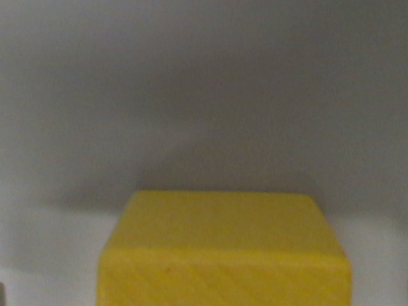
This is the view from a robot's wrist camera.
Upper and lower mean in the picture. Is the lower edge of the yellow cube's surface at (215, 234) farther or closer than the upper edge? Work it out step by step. Normal (right, down, forward): (0.02, -0.98, -0.21)
Result: Closer.
